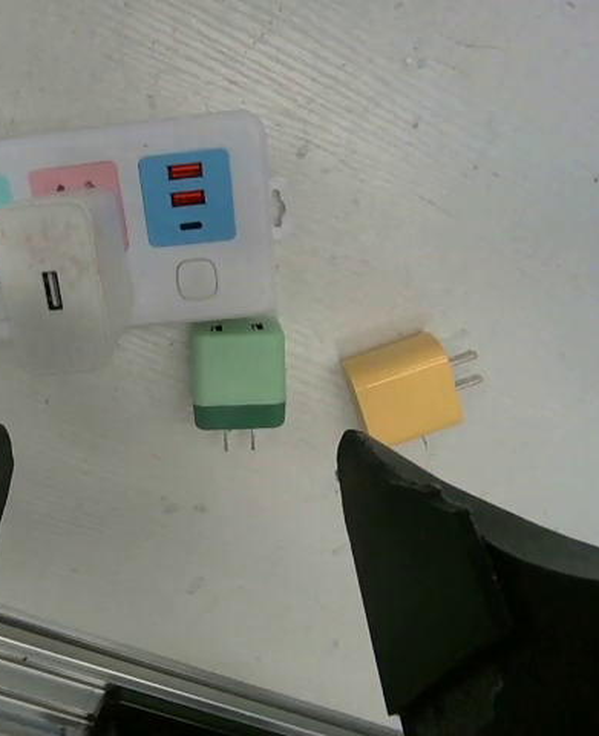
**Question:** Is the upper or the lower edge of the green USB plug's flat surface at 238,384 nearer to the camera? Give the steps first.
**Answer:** Normal (right, down, forward): [0.12, 0.33, -0.94]
Result: The upper edge.

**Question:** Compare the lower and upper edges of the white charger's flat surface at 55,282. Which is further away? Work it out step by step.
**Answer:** Normal (right, down, forward): [0.13, 0.34, -0.93]
Result: The lower edge.

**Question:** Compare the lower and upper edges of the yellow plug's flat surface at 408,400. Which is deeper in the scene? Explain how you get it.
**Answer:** Normal (right, down, forward): [0.14, 0.28, -0.95]
Result: The lower edge.

